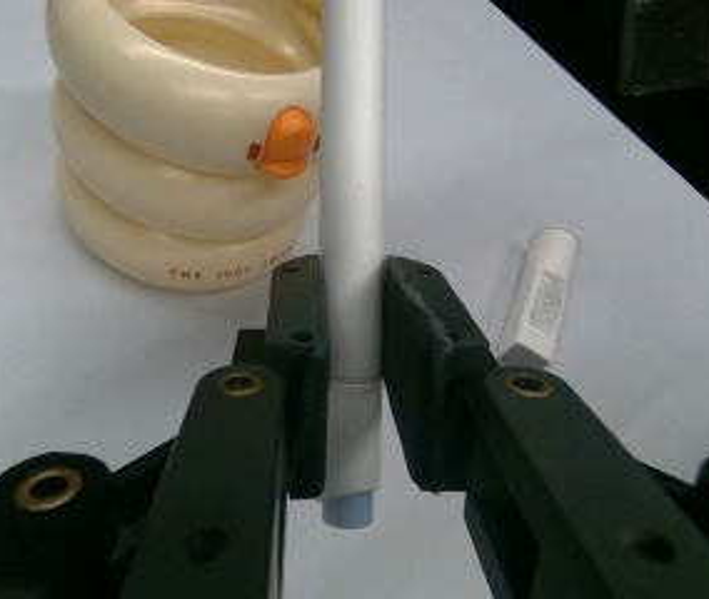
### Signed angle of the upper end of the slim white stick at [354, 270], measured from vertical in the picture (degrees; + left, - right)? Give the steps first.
Ends: upper [355, 0]; lower [351, 528]
Result: 0

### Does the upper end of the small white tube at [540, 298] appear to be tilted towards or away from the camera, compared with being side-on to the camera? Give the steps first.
Ends: upper [557, 227]; lower [523, 368]
Axis, lower to upper (right, down, forward): [0.37, -0.69, 0.62]
Result: Away

